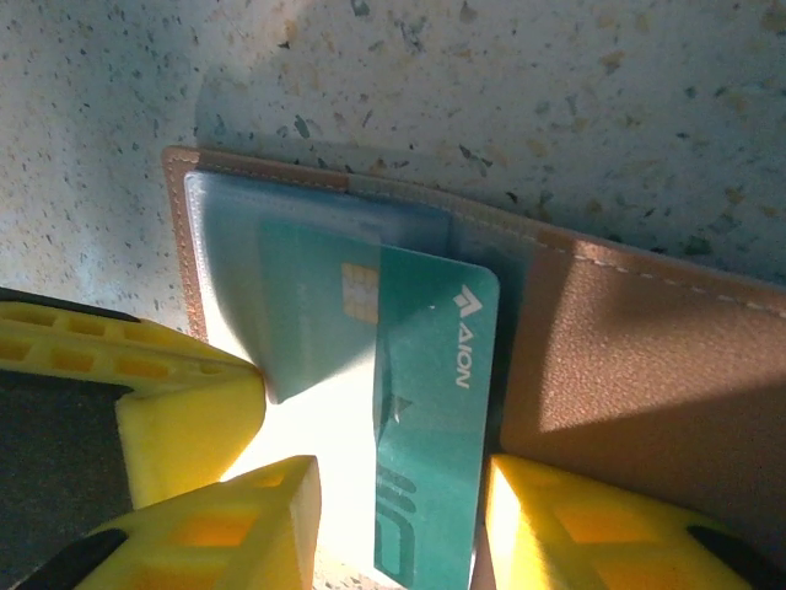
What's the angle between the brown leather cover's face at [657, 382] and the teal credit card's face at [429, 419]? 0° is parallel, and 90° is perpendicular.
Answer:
4°
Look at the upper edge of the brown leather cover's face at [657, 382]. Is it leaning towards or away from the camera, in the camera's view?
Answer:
towards the camera
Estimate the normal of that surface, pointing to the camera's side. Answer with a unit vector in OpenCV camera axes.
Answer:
x=-0.54, y=0.28, z=-0.79
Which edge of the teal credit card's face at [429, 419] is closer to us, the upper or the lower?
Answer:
the upper edge
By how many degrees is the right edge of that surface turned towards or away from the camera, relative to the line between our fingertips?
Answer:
34° towards the camera
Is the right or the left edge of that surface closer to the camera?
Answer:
the right edge
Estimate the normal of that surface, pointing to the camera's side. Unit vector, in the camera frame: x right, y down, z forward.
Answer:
x=-0.57, y=0.34, z=-0.75
